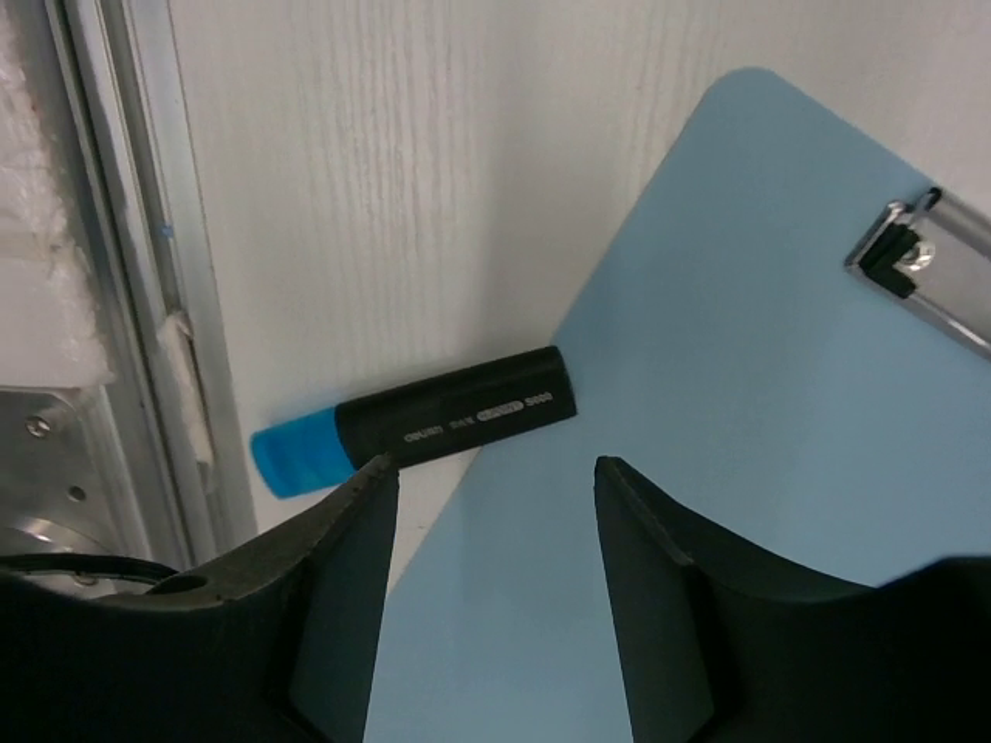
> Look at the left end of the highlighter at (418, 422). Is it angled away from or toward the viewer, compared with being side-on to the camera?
Away from the viewer
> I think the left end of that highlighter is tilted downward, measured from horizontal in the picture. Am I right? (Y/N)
Y
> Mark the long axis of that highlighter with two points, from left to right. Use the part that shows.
(256, 469) and (569, 379)
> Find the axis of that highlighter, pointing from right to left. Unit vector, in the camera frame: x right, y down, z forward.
[-0.95, 0.28, 0.14]
